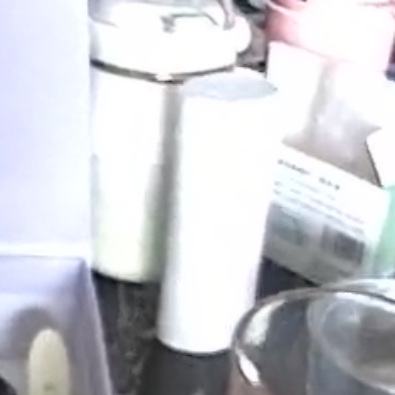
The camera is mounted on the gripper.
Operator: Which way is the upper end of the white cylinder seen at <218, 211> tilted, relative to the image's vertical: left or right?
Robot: right
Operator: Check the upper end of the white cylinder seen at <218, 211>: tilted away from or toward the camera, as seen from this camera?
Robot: toward
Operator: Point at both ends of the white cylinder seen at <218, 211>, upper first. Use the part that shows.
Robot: <237, 68> and <195, 354>
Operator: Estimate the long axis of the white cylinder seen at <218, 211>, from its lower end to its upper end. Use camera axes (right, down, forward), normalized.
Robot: (0.13, -0.90, -0.41)
